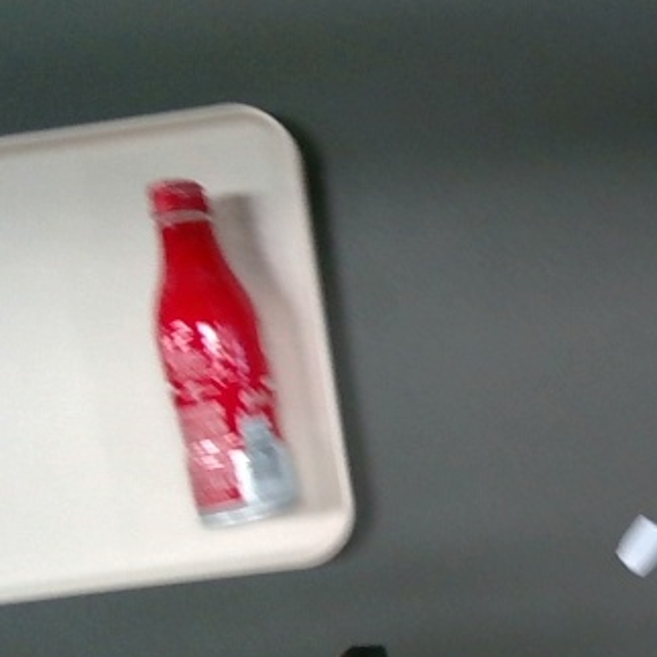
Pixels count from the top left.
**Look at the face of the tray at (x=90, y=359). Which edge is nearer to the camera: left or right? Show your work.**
Normal (right, down, forward): x=-0.42, y=-0.05, z=-0.91
Result: The right edge

